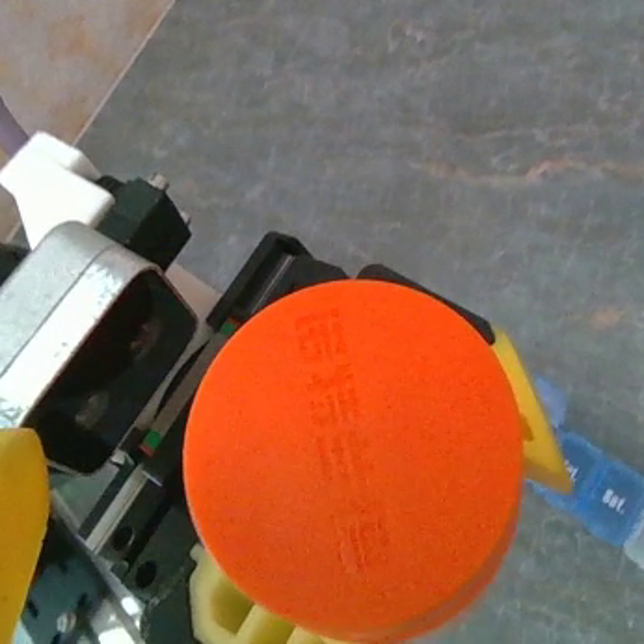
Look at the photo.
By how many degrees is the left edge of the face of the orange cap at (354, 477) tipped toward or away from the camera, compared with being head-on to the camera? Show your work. Normal (right, down, forward): [-0.13, -0.27, -0.95]
Result: away from the camera by 5 degrees
